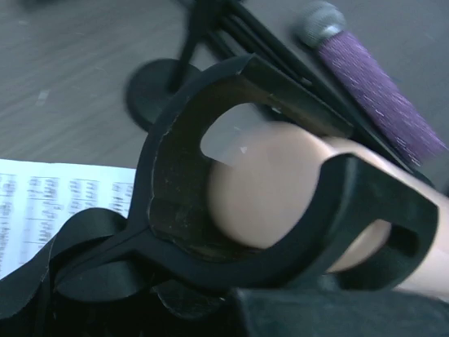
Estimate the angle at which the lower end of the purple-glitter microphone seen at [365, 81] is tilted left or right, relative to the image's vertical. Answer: right by 40°
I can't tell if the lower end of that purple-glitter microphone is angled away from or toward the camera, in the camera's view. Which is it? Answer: toward the camera
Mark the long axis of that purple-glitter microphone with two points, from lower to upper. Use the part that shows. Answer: [430, 159] and [306, 8]
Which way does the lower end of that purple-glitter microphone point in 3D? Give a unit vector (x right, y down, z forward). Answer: [0.50, 0.84, -0.19]
